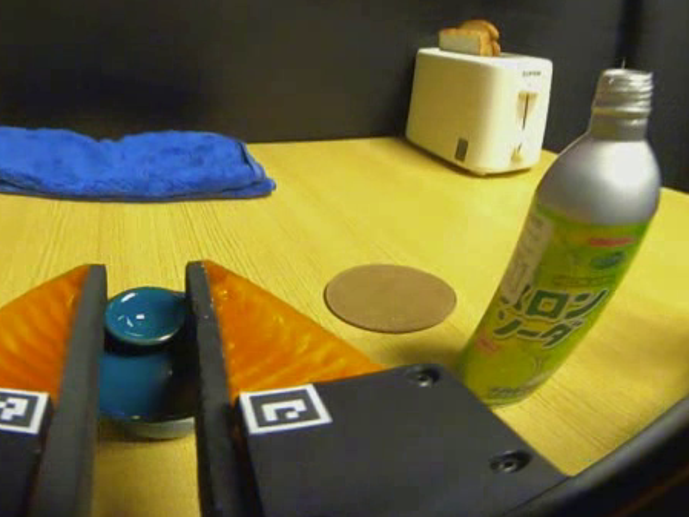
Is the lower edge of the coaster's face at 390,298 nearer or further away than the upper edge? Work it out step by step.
Normal (right, down, forward): x=0.12, y=-0.87, z=-0.47
Result: Nearer

